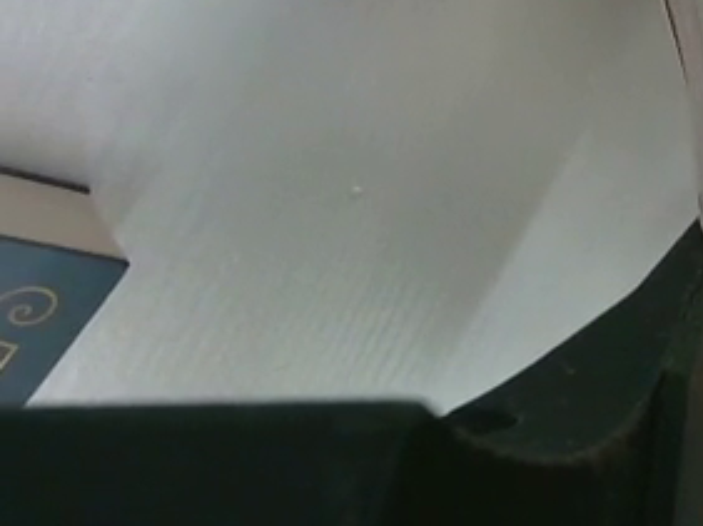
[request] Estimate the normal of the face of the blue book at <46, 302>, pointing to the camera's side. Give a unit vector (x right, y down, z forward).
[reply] (0.38, 0.61, -0.69)
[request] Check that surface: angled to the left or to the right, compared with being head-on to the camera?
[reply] Right.
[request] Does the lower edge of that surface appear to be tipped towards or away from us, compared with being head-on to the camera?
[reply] Away.
